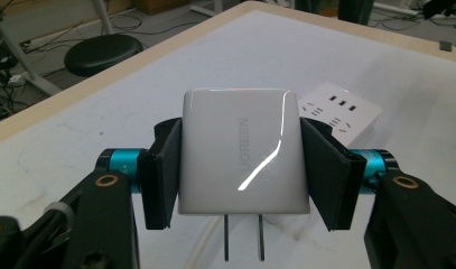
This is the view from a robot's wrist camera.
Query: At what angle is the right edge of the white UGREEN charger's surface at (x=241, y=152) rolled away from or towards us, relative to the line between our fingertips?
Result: 2 degrees towards
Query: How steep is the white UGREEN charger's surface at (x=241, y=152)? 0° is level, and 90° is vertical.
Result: 28 degrees
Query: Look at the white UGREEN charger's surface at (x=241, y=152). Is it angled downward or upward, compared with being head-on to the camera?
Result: up
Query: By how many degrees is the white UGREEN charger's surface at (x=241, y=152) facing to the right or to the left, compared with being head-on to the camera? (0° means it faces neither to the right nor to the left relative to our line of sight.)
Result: 4 degrees right
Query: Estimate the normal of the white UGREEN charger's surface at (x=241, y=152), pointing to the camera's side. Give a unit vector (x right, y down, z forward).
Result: (0.01, -0.30, -0.95)
